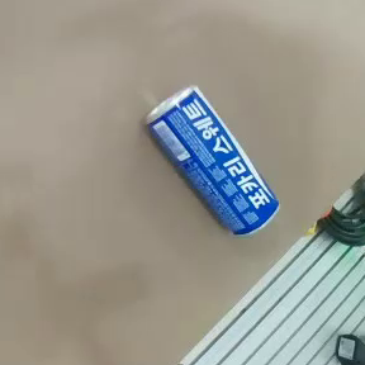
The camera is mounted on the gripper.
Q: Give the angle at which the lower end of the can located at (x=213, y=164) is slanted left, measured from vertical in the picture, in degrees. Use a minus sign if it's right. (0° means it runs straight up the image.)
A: -35
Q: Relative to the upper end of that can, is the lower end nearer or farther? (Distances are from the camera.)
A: Farther.
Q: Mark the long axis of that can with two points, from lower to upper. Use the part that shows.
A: (x=259, y=230) and (x=166, y=99)
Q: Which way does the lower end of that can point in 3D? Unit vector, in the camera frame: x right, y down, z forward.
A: x=0.58, y=0.78, z=0.24
